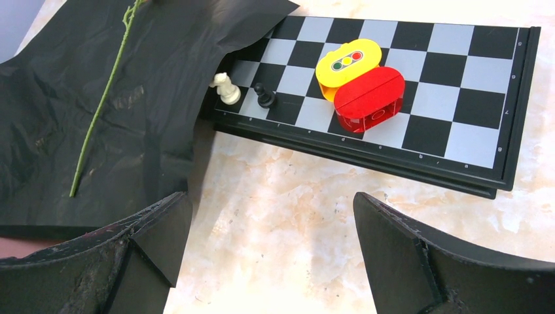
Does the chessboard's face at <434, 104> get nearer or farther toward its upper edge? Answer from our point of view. Farther
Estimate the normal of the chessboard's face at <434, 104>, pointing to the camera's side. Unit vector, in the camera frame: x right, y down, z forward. [-0.31, -0.31, -0.90]
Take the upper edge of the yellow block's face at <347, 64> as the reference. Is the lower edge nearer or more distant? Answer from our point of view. Nearer
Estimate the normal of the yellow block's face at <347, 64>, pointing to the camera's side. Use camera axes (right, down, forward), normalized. [-0.29, -0.33, -0.90]
